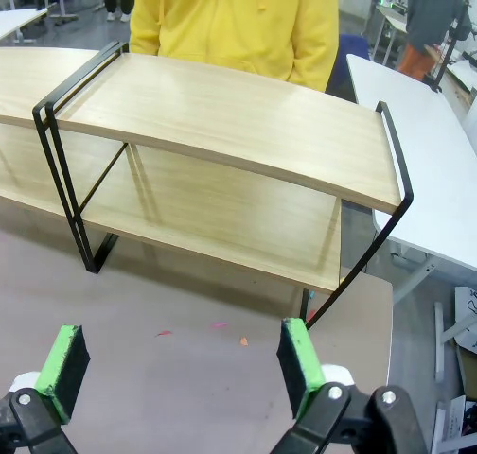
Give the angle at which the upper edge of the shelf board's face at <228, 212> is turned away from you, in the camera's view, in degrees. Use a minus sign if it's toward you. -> 41
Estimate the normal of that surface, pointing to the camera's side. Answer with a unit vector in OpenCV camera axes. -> [0.17, -0.62, -0.77]
